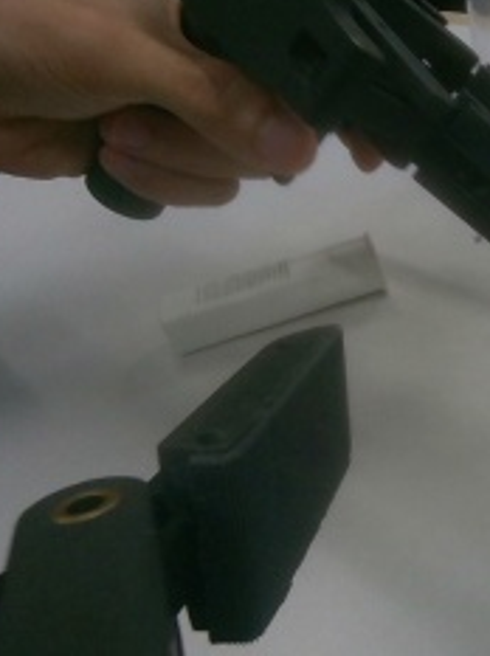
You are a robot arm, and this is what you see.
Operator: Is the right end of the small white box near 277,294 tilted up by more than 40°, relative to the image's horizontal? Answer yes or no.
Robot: No.
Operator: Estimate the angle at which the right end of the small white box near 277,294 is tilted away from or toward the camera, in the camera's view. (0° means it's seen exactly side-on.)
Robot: 8° toward.
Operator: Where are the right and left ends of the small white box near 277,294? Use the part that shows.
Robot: 379,262 and 164,330
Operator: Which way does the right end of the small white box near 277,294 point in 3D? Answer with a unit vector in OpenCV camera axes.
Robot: x=0.93, y=-0.32, z=-0.19
